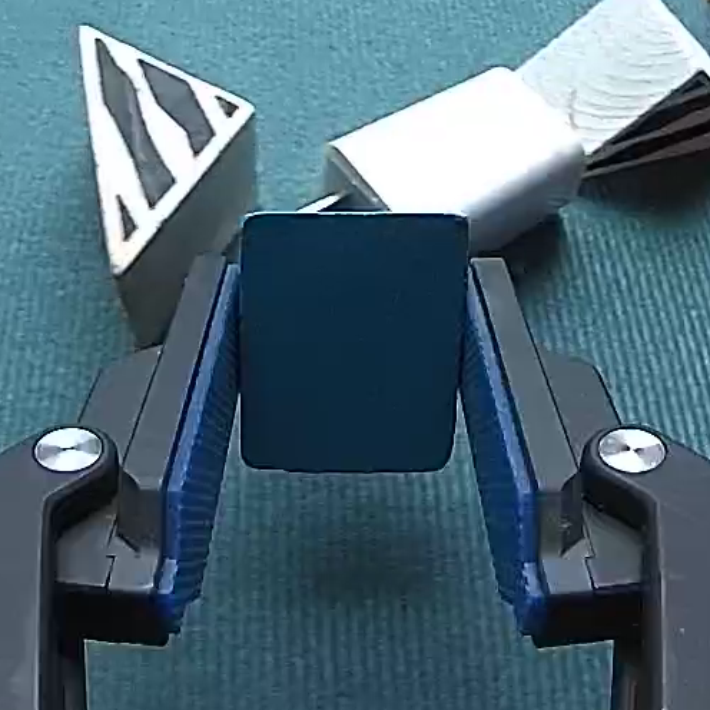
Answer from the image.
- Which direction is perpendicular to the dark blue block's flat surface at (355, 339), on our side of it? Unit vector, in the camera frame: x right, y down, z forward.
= x=0.05, y=0.41, z=-0.91
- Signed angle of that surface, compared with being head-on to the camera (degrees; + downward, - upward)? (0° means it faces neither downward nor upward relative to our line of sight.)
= 24
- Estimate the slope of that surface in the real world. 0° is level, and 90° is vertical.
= 50 deg
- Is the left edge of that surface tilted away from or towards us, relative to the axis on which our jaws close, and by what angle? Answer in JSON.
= {"direction": "towards", "degrees": 1}
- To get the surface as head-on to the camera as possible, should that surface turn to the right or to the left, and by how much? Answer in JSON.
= {"turn": "left", "degrees": 3}
